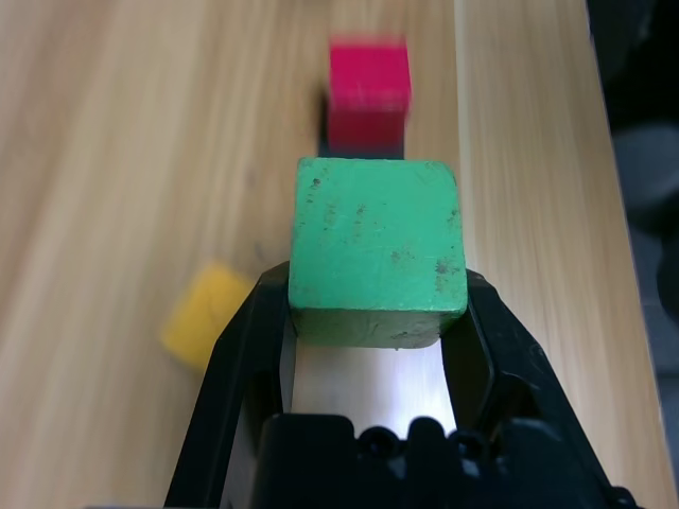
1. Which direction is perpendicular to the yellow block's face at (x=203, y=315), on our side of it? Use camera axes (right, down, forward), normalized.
[0.04, -0.36, -0.93]
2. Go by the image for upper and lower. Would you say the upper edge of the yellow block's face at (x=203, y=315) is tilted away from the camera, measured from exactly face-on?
yes
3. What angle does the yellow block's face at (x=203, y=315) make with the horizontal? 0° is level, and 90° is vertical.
0°
